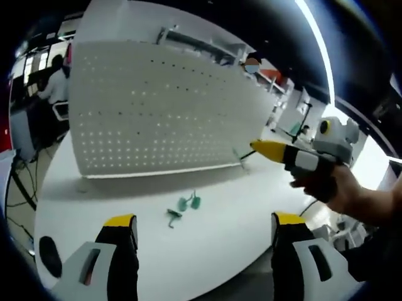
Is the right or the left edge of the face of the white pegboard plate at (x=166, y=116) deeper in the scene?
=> right
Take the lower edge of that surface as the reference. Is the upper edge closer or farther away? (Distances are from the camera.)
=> closer
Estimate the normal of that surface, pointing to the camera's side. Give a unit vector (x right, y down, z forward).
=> [0.46, 0.57, -0.68]
